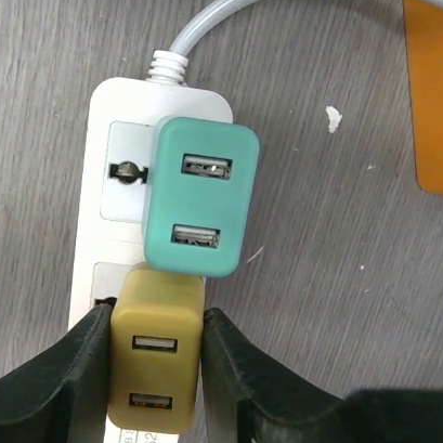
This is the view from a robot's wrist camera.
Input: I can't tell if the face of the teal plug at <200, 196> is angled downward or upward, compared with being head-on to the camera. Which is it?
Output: Down
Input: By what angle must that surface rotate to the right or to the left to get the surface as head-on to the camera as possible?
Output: Turn it left by 5 degrees
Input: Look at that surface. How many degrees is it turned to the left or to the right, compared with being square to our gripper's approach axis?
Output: 0 degrees
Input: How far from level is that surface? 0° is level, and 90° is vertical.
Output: 5 degrees
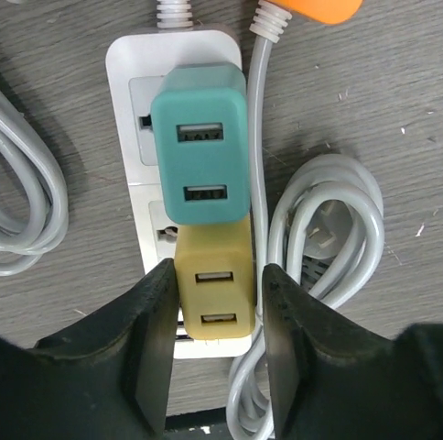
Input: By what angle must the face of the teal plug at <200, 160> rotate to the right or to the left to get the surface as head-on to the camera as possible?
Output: Turn it right by 3 degrees
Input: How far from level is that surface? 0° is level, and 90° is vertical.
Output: 2 degrees
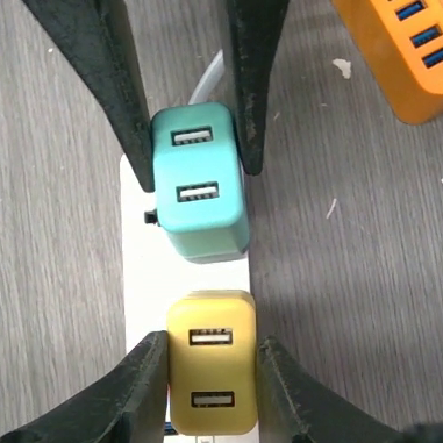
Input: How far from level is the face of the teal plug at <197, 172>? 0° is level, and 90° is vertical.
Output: 3 degrees
